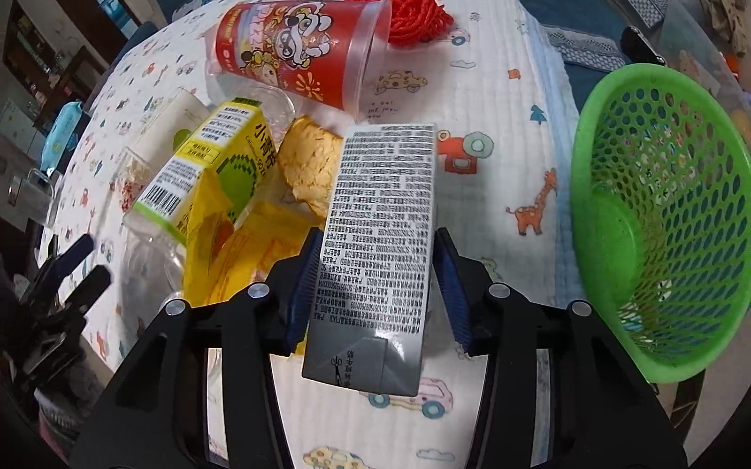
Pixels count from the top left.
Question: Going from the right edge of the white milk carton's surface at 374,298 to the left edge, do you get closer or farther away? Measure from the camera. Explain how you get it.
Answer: Normal (right, down, forward): x=-0.21, y=-0.33, z=-0.92
Result: farther away

